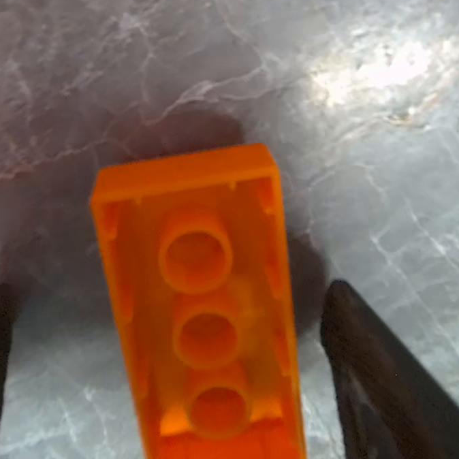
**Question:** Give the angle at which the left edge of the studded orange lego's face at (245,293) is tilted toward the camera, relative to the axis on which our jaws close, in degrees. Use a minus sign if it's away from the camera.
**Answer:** 1

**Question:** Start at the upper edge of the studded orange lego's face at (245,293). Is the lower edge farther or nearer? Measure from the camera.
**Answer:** Farther.

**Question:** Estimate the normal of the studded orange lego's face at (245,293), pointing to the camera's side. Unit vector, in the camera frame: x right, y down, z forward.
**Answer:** [0.14, 0.59, -0.79]

